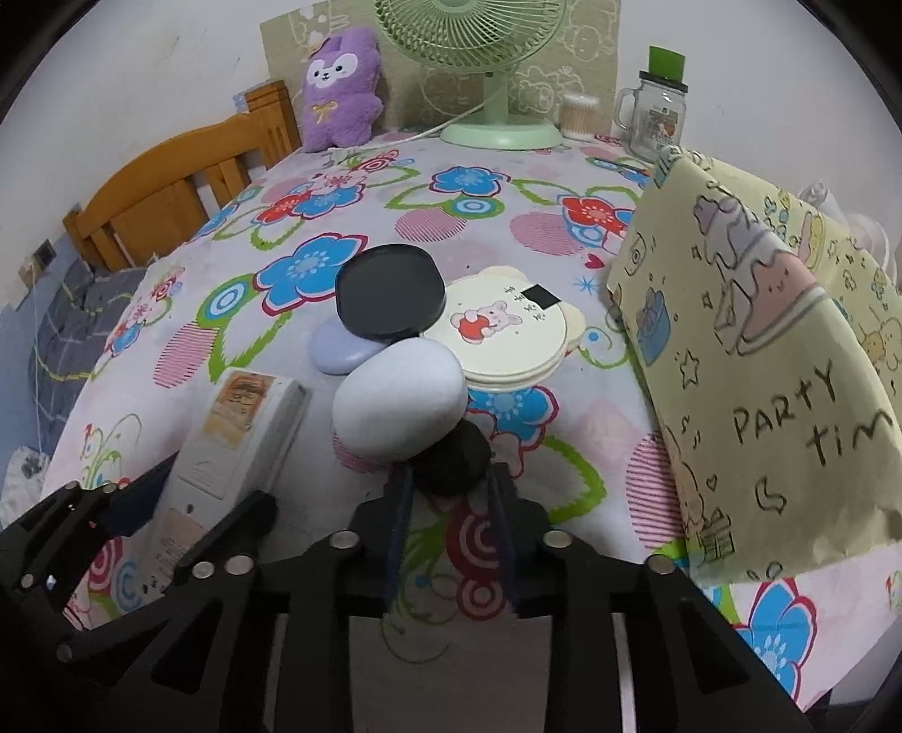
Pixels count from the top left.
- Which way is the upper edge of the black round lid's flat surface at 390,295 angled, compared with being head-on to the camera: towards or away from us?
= Away
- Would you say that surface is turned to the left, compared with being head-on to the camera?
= Yes
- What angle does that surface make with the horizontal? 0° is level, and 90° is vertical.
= 3 deg
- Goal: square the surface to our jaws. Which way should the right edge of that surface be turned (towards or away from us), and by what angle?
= Turn it 5 deg away from us
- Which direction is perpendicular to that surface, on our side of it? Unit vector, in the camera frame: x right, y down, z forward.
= x=-0.07, y=-0.57, z=-0.82
